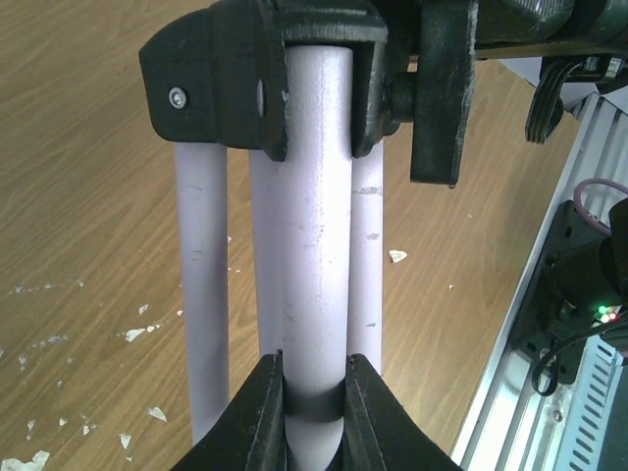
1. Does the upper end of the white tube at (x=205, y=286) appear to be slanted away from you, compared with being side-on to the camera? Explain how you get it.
Ends: upper (x=199, y=144); lower (x=213, y=439)
Axis, lower to upper (right, down, forward): (0.03, -0.97, -0.25)
Result: nope
